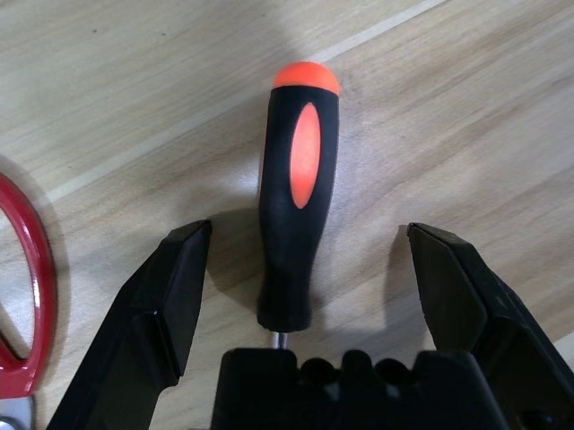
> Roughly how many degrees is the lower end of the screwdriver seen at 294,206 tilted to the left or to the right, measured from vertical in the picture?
4° left
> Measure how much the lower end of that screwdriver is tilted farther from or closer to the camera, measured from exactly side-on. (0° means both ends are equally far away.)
6° farther
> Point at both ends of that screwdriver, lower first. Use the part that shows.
283,348 and 305,61
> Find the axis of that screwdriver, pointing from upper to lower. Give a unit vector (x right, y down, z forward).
x=-0.07, y=0.99, z=0.11
